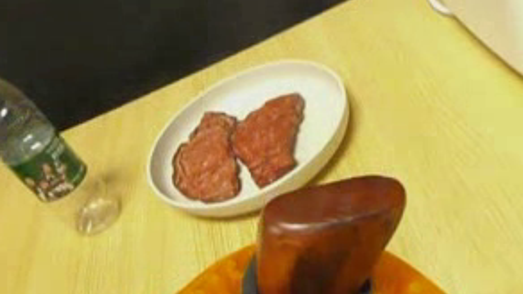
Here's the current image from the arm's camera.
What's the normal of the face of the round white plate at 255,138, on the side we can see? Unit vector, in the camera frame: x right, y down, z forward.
[-0.47, -0.64, -0.61]
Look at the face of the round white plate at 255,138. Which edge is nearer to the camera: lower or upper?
lower
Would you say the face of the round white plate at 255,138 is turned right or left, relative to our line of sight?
left
